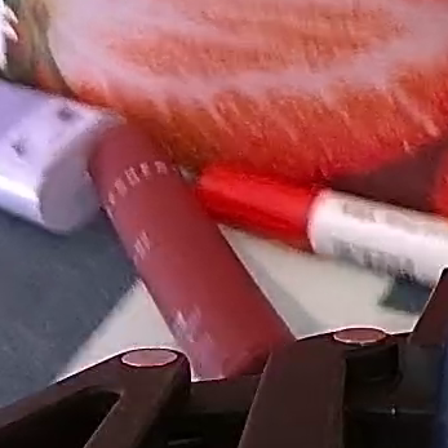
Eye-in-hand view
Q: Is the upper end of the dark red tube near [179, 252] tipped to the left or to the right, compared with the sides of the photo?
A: left
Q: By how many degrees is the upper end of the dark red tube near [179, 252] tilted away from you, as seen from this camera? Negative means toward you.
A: 50
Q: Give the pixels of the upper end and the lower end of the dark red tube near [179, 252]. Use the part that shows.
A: [109, 130] and [253, 371]
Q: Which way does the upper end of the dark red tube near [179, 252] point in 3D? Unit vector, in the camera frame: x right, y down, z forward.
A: x=-0.38, y=-0.55, z=0.75
